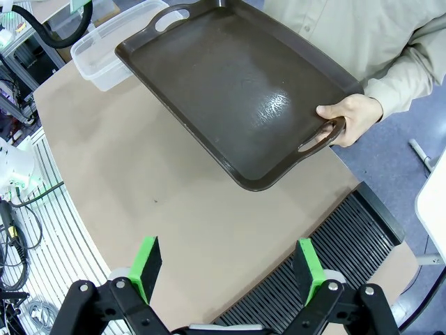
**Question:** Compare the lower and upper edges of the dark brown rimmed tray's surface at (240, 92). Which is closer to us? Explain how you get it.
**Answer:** Normal (right, down, forward): x=0.02, y=-0.35, z=-0.94
Result: Lower

